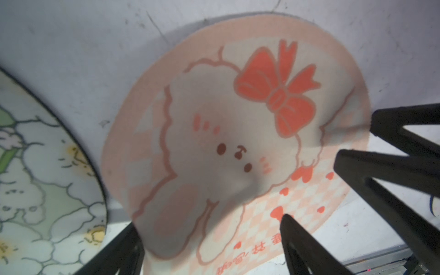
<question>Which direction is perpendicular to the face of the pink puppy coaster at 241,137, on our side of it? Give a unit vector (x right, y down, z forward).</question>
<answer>(0.29, 0.34, -0.89)</answer>
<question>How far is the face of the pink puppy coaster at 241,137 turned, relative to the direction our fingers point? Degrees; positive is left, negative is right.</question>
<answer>-16</answer>
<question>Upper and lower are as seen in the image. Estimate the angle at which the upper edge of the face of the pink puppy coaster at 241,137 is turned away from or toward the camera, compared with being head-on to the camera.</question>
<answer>22° toward</answer>
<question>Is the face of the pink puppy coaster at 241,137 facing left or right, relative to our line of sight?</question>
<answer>right</answer>
